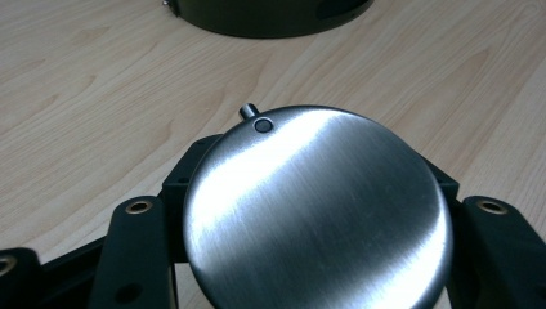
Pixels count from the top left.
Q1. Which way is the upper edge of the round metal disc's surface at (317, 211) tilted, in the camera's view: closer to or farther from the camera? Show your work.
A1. Normal (right, down, forward): [-0.05, -0.53, -0.85]
Result: Farther.

